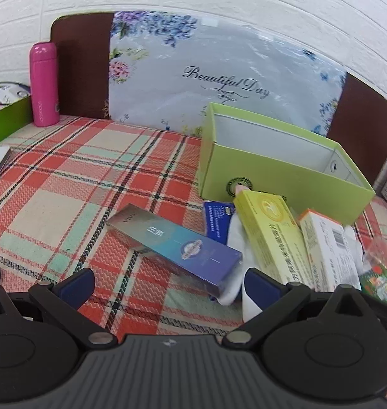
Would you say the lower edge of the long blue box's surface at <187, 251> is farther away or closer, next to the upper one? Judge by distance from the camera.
Closer.
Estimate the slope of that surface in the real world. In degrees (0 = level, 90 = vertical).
17 degrees.
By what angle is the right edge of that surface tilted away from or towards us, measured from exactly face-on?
Towards by 7 degrees.
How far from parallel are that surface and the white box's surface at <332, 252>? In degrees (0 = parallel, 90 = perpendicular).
26 degrees.
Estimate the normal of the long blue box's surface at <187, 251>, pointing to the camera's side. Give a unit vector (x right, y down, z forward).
(-0.09, -0.71, -0.70)
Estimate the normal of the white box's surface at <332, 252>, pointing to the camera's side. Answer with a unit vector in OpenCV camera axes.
(0.35, -0.63, -0.69)
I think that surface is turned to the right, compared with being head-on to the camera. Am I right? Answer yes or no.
Yes.
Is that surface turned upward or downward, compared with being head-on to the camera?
Up.
